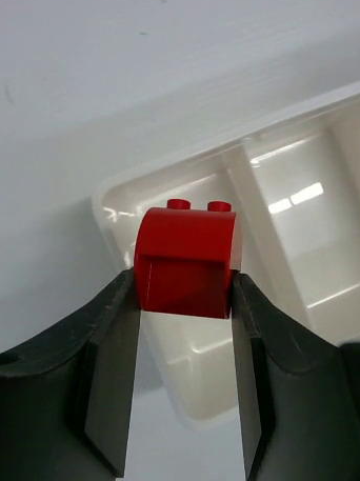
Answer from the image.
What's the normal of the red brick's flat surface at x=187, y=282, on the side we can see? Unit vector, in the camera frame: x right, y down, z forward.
x=-0.25, y=-0.01, z=-0.97
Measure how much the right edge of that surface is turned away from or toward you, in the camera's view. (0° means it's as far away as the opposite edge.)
13 degrees toward me
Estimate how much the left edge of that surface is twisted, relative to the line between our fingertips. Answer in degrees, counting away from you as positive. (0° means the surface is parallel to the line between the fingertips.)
11
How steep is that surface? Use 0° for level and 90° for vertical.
17 degrees
